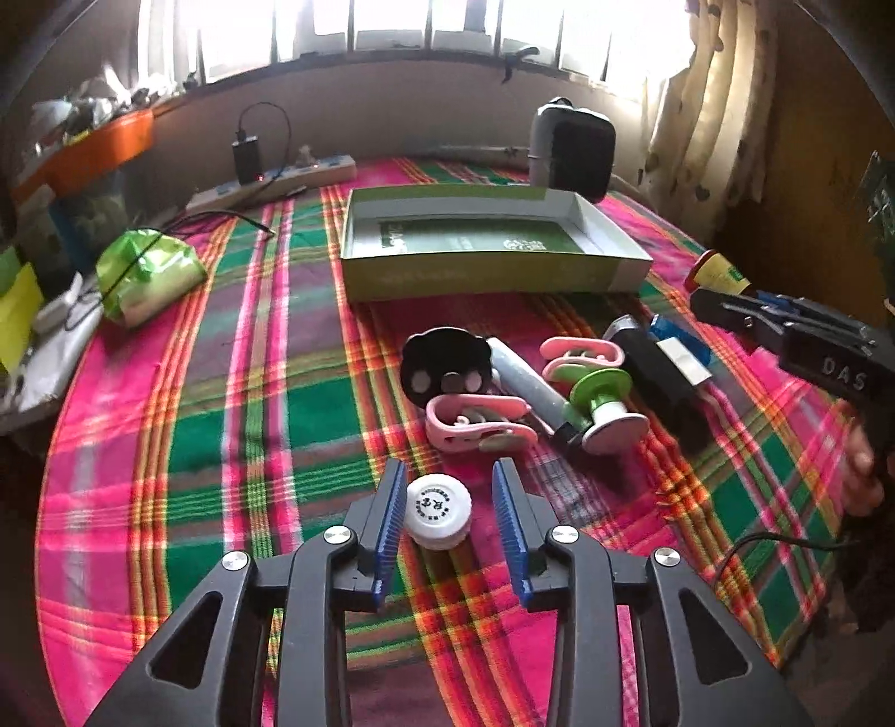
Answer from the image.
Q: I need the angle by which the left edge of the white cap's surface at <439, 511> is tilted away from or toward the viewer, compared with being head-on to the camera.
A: 3 degrees away
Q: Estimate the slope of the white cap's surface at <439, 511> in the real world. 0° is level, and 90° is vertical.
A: 9 degrees
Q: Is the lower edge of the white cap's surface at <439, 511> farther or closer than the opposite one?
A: closer
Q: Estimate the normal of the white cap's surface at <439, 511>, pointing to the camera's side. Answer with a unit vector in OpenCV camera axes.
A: [-0.04, -0.58, -0.81]
